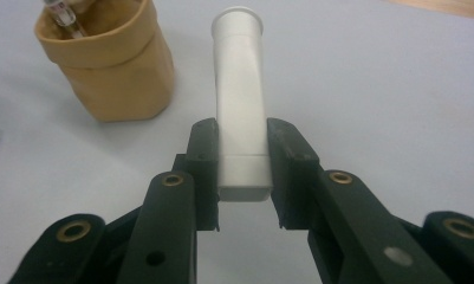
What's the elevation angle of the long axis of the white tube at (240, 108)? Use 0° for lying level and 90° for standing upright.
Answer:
6 degrees
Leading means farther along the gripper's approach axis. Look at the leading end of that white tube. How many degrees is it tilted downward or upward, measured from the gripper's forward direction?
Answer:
44 degrees up
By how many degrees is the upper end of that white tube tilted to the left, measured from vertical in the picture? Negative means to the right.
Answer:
3
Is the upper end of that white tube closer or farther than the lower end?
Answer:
farther
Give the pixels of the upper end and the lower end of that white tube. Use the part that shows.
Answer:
(234, 7) and (245, 201)
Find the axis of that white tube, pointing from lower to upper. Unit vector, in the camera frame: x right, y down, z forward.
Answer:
(-0.04, -0.88, 0.47)
